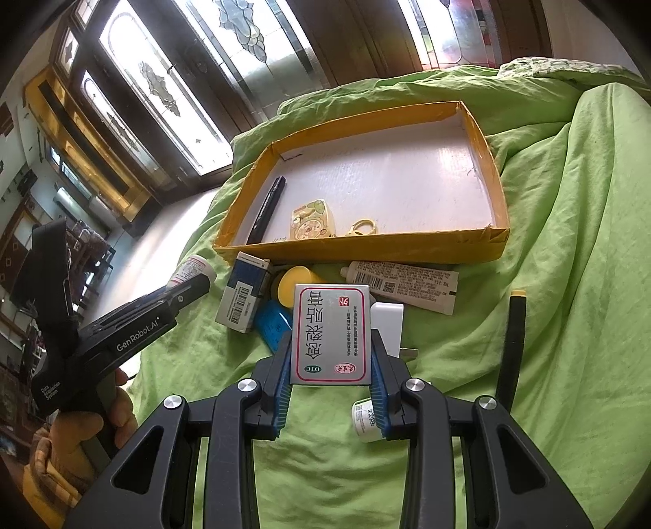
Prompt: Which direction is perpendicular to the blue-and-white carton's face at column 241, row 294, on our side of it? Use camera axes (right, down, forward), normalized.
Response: x=0.02, y=-0.17, z=-0.99

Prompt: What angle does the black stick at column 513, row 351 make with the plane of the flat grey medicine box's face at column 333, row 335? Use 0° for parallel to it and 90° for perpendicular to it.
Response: 14 degrees

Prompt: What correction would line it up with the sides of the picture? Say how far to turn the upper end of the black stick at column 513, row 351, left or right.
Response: Turn it left by 8 degrees

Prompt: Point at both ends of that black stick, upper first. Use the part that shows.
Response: column 518, row 290 and column 500, row 411

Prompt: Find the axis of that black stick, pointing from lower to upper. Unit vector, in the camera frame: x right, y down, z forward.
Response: x=0.22, y=-0.94, z=0.27

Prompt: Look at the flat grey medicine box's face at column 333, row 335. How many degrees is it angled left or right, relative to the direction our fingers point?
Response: Left by 1 degree

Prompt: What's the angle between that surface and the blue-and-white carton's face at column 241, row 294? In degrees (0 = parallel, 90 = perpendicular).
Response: 22 degrees

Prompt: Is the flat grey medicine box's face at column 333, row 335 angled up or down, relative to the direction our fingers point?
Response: Up

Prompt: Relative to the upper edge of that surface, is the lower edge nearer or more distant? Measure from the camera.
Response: Nearer

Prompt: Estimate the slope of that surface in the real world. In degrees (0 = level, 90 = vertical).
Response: 22 degrees

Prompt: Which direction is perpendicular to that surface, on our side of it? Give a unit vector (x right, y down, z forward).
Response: x=-0.01, y=-0.52, z=-0.85

